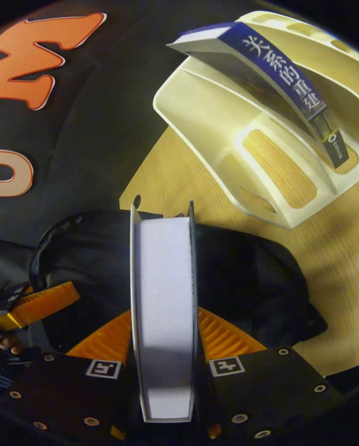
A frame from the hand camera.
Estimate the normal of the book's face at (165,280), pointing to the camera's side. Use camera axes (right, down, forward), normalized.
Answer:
(-0.02, -0.30, -0.95)
